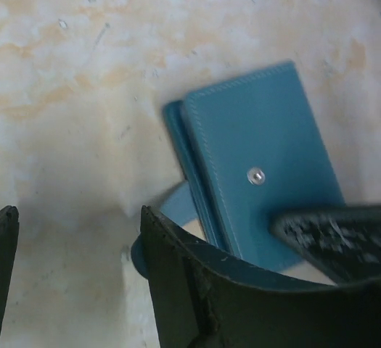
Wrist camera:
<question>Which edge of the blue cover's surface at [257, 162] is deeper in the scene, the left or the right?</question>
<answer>Right</answer>
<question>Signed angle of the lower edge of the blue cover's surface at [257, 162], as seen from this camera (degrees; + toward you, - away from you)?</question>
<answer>4</answer>
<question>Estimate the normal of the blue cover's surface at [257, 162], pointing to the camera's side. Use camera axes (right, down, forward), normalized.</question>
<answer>x=0.48, y=-0.02, z=-0.88</answer>
